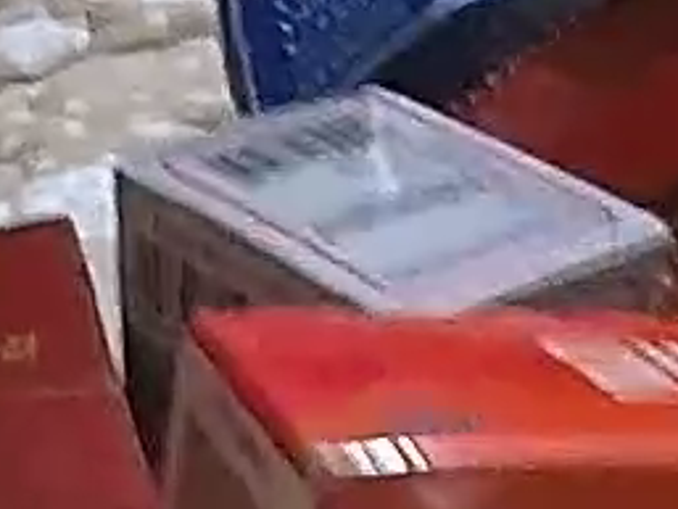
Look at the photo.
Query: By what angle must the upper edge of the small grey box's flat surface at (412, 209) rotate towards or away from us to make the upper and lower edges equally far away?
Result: Turn it towards us by 63°
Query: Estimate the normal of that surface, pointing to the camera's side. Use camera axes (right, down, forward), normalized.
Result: [0.01, -0.88, -0.48]
